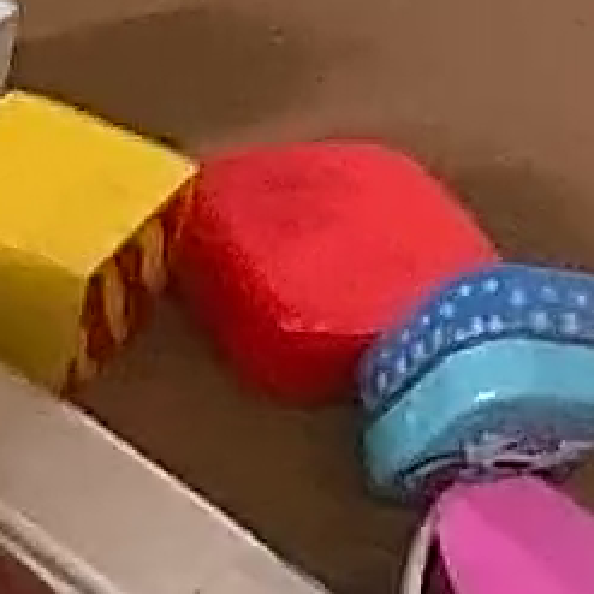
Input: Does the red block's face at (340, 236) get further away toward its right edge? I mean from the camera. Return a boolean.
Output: true
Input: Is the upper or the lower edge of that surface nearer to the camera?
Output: the lower edge
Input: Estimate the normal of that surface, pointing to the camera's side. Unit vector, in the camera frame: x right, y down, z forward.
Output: (0.19, -0.74, -0.65)
